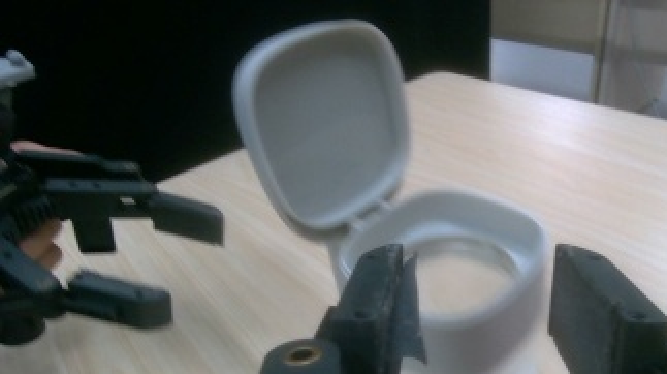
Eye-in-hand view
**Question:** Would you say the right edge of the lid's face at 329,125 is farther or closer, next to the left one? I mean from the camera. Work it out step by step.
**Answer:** Normal (right, down, forward): [0.65, 0.25, -0.72]
Result: farther

